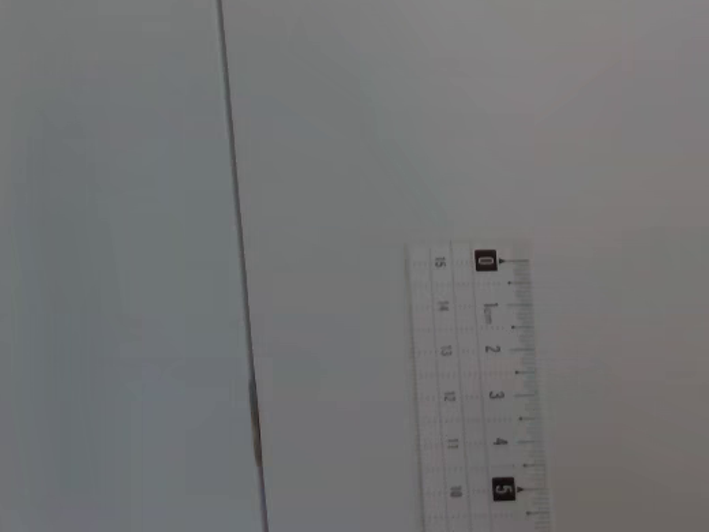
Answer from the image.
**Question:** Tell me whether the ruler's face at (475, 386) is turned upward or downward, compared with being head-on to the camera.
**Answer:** down

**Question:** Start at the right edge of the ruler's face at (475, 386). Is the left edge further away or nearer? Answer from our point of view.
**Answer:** further away

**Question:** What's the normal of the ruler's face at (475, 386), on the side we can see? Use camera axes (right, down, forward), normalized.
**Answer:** x=-0.63, y=0.12, z=-0.76

